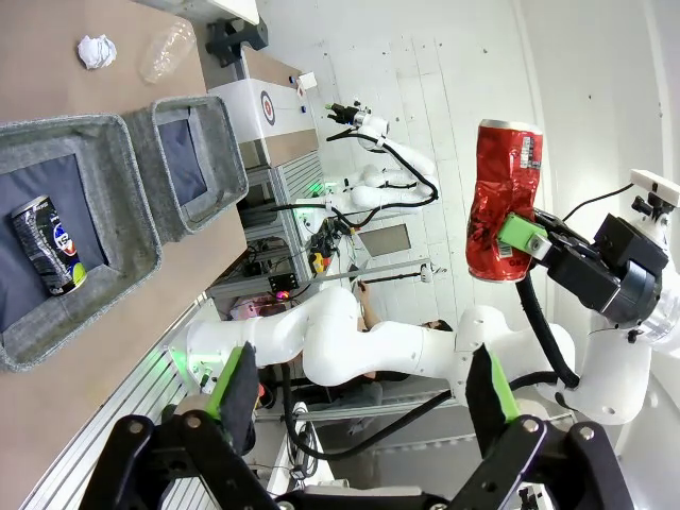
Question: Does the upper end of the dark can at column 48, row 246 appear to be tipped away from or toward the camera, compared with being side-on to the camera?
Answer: Toward the camera

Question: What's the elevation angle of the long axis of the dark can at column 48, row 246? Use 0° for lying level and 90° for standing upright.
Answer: 1 degree

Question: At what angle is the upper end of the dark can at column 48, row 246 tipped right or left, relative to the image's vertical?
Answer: 28 degrees left

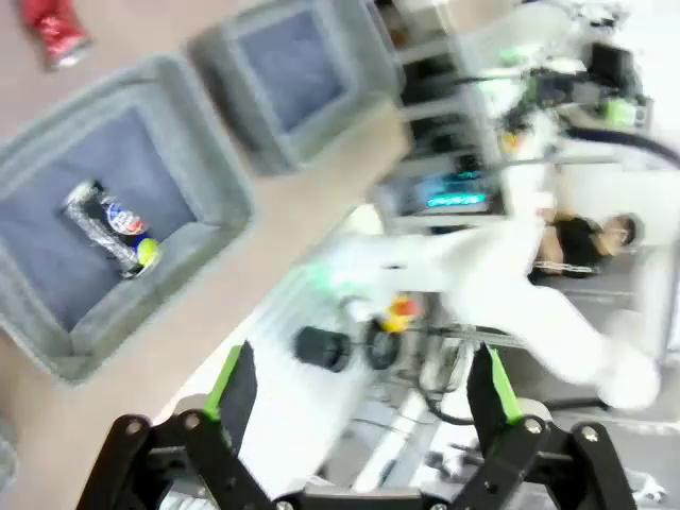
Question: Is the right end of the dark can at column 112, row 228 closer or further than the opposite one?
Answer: Further

